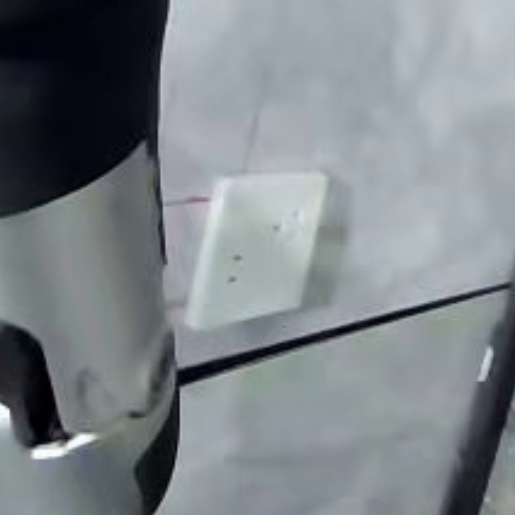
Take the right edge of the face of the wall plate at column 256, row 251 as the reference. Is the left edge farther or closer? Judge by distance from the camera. Closer.
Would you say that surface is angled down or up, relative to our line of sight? Down.
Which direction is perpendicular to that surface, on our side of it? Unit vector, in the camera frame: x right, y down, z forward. x=0.66, y=0.40, z=-0.63
